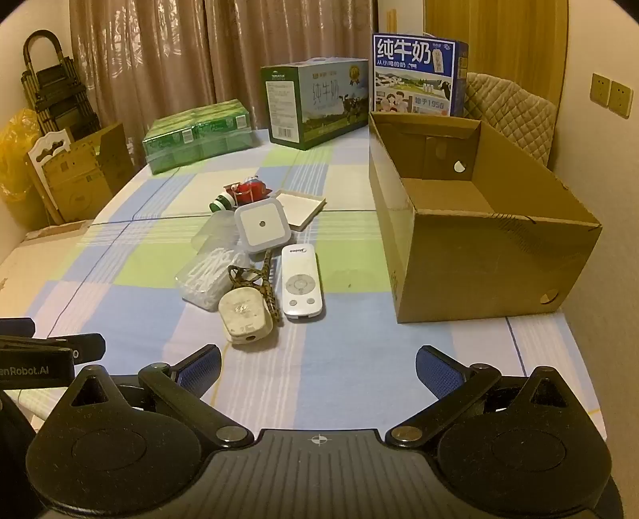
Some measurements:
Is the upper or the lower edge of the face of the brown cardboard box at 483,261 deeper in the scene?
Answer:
Lower
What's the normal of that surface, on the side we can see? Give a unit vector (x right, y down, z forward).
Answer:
[-0.05, 0.65, -0.76]
